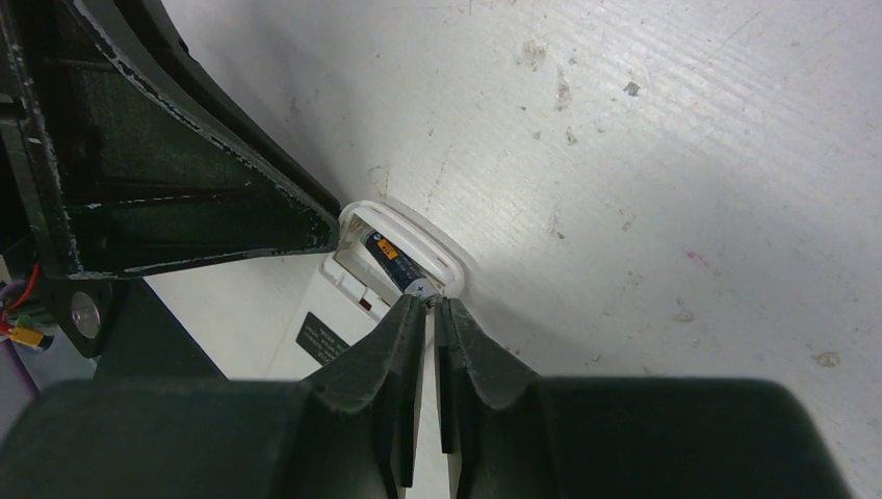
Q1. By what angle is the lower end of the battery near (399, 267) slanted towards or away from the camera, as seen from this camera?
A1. 28° towards

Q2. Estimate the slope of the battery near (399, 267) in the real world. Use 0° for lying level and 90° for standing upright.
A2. 11°

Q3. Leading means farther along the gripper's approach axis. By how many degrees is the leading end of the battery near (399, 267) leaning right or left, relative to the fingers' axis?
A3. 42° left

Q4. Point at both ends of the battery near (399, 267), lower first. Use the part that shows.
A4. (432, 300) and (366, 233)

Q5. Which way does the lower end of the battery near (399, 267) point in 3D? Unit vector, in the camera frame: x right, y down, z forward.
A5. [0.67, 0.61, -0.43]

